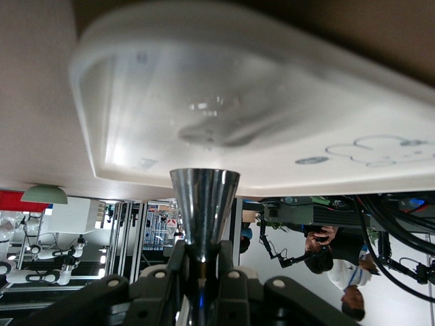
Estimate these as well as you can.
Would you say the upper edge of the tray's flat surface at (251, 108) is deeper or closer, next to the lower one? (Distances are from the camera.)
Closer
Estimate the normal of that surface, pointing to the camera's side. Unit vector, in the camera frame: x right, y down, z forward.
(-0.08, 0.98, -0.19)
